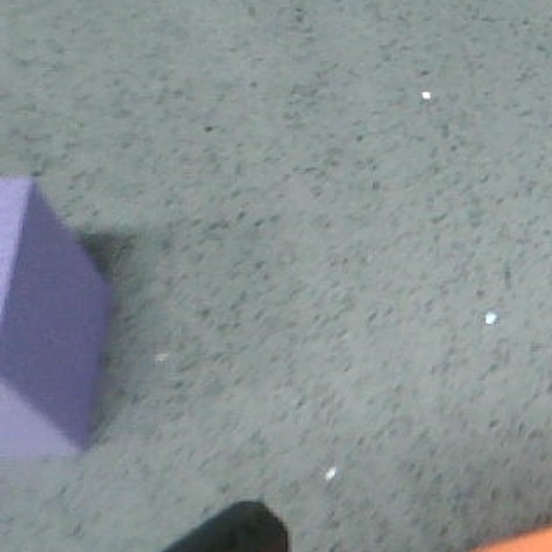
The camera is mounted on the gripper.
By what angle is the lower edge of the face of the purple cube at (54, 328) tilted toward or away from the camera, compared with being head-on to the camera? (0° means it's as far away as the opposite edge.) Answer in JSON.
{"direction": "toward", "degrees": 6}
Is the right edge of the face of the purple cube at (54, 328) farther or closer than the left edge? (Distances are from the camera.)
farther
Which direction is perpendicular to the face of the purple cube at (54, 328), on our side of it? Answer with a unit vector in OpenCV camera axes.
x=0.98, y=-0.04, z=-0.21
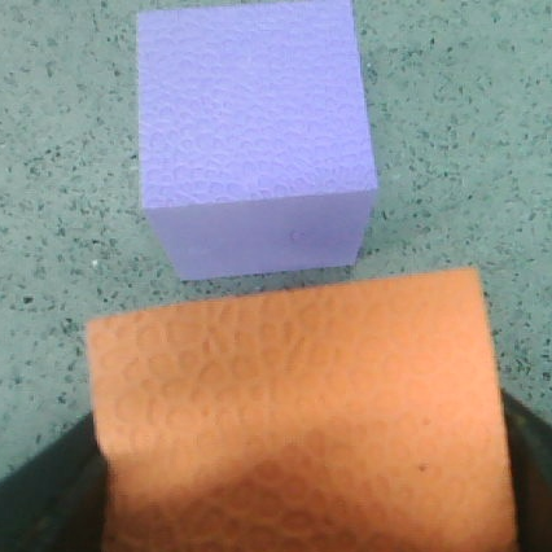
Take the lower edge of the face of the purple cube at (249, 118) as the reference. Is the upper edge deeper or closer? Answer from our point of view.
deeper
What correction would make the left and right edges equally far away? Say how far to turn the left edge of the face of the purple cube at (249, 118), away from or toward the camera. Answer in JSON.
{"turn": "toward", "degrees": 5}
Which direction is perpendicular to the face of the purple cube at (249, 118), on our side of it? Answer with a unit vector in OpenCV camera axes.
x=-0.04, y=-0.32, z=-0.95
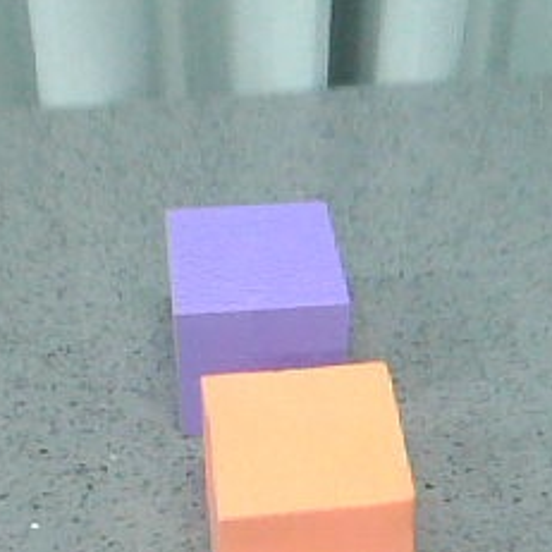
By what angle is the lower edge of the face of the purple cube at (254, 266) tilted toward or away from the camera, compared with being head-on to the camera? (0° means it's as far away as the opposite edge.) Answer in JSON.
{"direction": "toward", "degrees": 51}
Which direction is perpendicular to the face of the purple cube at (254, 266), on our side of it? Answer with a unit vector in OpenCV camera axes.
x=0.01, y=-0.78, z=-0.63
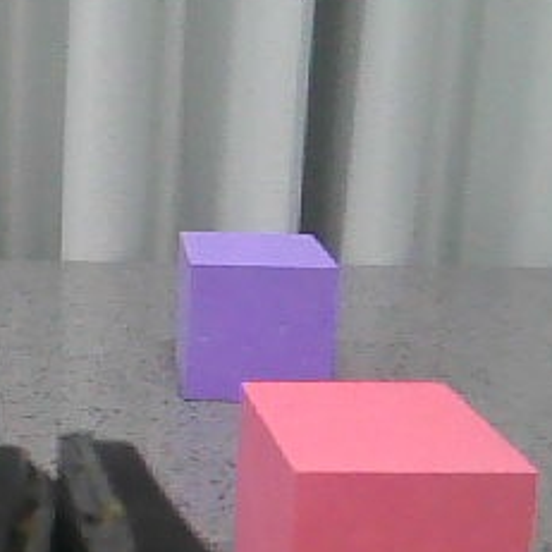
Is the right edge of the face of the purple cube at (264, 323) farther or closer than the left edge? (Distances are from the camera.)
farther
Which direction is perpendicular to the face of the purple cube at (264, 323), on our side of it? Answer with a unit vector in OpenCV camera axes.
x=0.16, y=0.27, z=-0.95
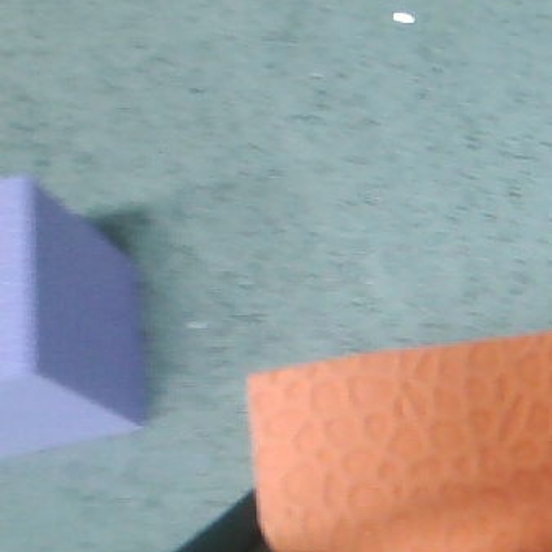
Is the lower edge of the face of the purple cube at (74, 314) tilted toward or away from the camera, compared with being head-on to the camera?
toward
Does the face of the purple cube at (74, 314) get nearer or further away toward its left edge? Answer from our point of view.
nearer
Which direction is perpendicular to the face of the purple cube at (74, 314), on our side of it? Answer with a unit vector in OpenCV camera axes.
x=0.94, y=-0.21, z=-0.25
